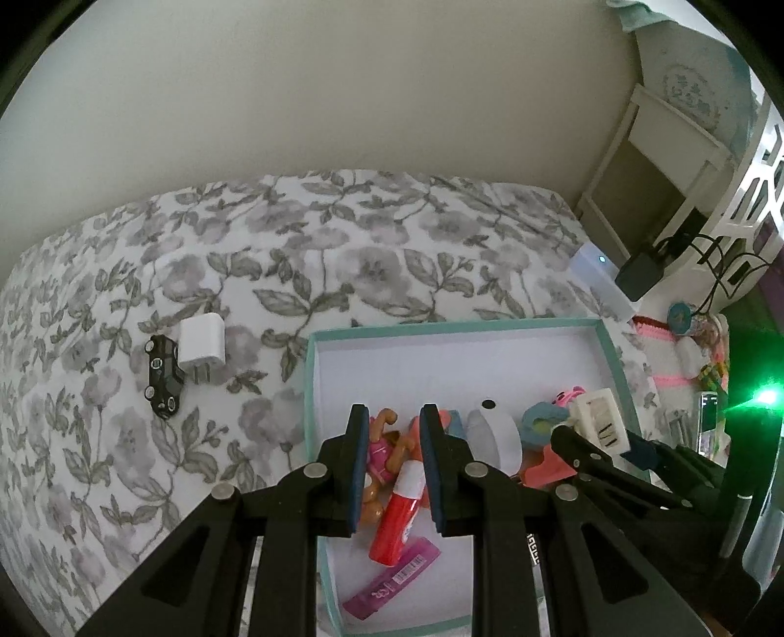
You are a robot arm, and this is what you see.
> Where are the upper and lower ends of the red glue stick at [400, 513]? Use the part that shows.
[417, 460] and [382, 564]
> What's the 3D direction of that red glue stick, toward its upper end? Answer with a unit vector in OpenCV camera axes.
(0.29, -0.85, 0.43)
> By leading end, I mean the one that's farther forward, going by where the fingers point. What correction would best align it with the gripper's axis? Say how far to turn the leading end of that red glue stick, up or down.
Turn it down by 52 degrees.
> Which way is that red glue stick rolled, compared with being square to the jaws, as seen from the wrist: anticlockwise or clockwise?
Clockwise.
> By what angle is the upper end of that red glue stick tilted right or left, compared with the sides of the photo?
Right by 18 degrees.
